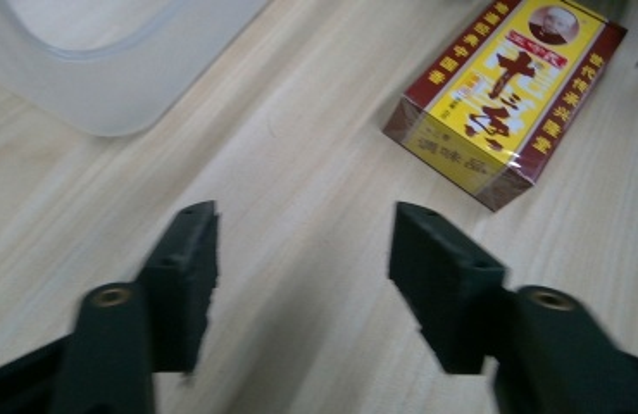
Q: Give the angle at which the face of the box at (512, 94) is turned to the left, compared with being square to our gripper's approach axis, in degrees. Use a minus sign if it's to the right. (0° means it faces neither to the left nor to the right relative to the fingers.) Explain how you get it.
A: Normal (right, down, forward): x=0.20, y=-0.42, z=-0.88
Fingers: x=-0.12, y=-0.30, z=0.95
Result: -7
